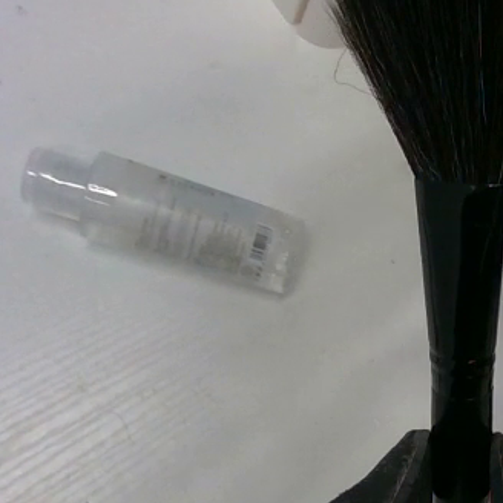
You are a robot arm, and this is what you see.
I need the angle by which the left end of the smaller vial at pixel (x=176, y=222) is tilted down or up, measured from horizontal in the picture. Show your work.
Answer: Ends: left (x=23, y=174); right (x=300, y=261)
Result: up by 17 degrees
